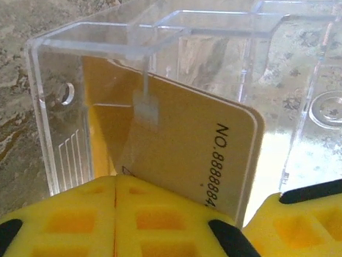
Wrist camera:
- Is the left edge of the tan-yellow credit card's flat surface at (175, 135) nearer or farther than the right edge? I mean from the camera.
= Farther.
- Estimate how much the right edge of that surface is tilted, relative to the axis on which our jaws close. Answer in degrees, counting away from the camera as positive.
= -40
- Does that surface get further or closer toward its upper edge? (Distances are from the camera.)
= Closer.
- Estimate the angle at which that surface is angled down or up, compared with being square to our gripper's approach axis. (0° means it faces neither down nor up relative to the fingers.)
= 7 degrees up.
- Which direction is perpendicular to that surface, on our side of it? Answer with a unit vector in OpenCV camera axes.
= x=-0.49, y=0.37, z=-0.79
